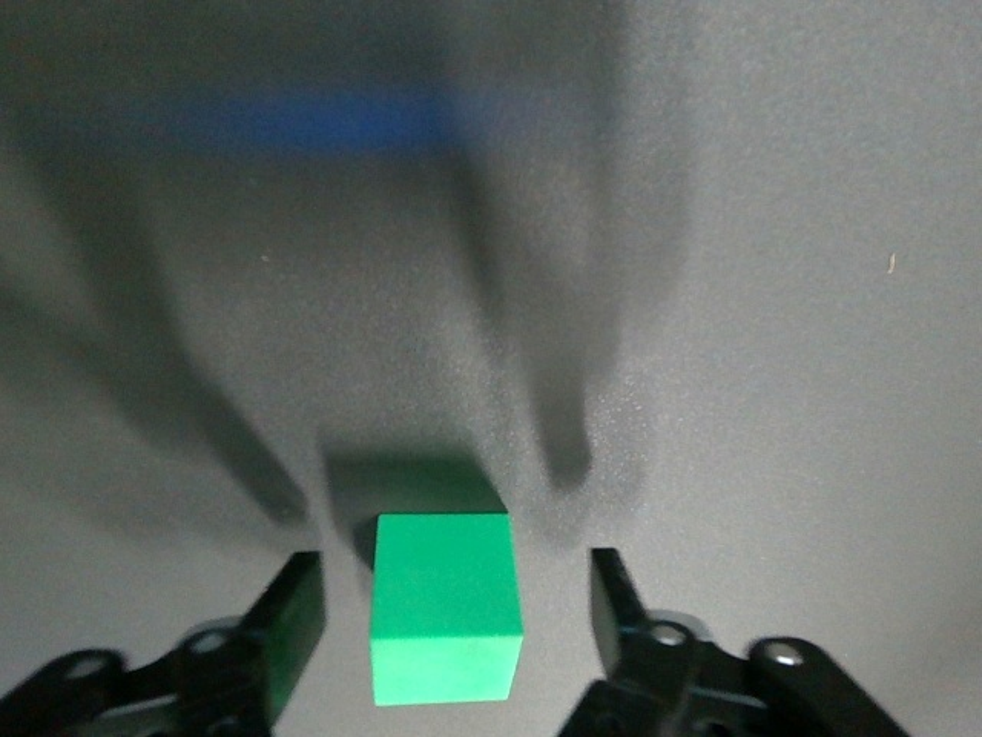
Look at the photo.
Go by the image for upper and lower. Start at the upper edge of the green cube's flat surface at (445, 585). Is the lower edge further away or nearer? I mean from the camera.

nearer

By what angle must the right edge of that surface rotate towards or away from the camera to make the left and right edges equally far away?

turn it 2 deg towards the camera

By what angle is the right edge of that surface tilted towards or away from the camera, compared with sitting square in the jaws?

7 deg away

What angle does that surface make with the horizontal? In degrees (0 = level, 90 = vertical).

85 deg

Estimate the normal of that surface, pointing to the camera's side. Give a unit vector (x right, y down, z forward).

(0.10, -0.72, -0.69)

